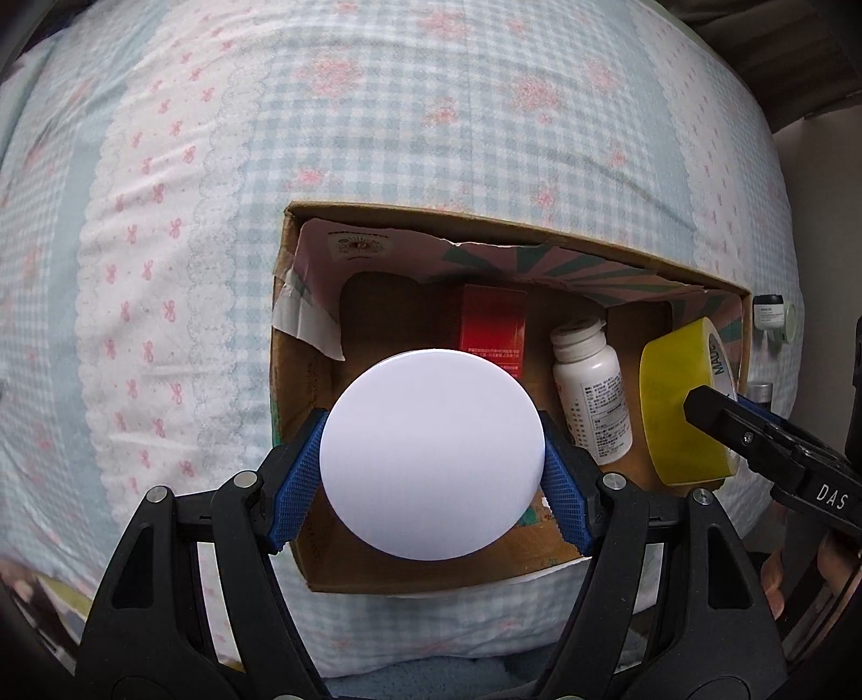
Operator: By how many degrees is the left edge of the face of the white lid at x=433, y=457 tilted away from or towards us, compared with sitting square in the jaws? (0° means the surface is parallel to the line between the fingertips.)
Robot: towards by 5°
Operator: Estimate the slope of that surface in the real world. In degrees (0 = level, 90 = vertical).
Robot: 7°
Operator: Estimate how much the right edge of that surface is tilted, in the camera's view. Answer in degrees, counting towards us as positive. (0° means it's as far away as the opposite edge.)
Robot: -7
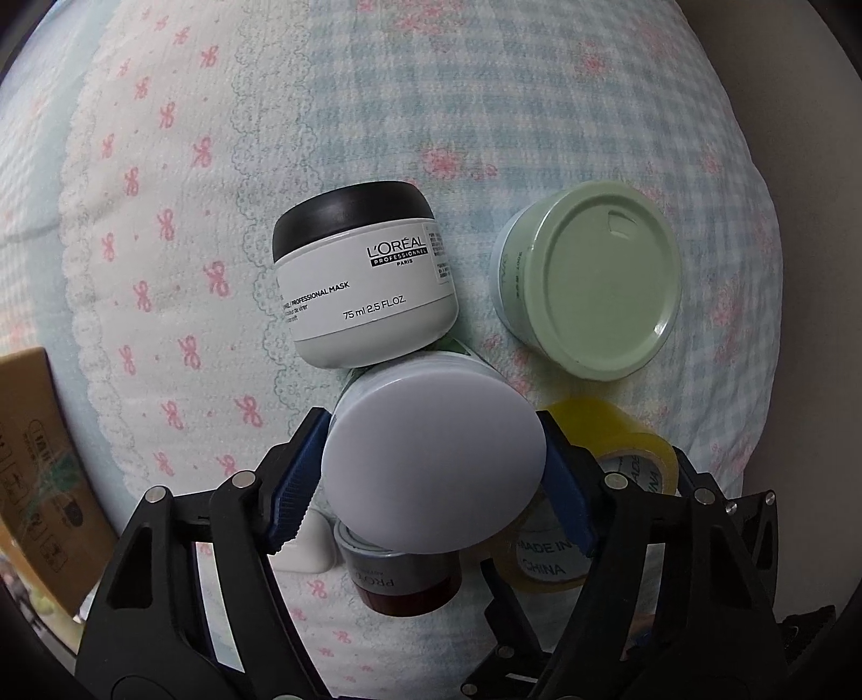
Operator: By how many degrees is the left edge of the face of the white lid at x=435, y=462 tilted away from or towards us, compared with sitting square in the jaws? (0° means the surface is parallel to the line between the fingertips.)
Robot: towards by 6°
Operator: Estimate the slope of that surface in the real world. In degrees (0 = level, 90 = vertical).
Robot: 2°
